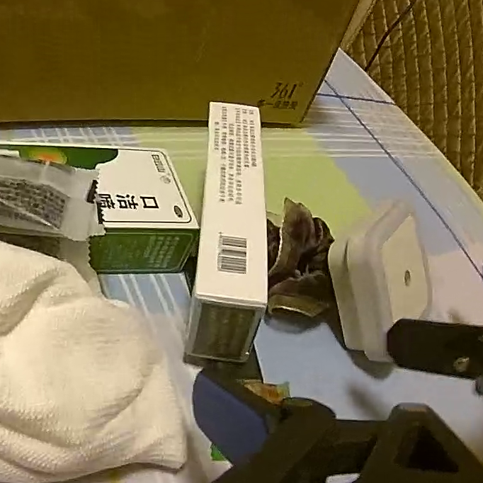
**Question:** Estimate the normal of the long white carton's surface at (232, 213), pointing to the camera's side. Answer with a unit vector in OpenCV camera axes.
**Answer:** x=0.19, y=-0.68, z=-0.71

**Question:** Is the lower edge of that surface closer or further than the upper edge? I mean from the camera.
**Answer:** closer

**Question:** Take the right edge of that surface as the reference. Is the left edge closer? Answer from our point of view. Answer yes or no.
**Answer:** yes

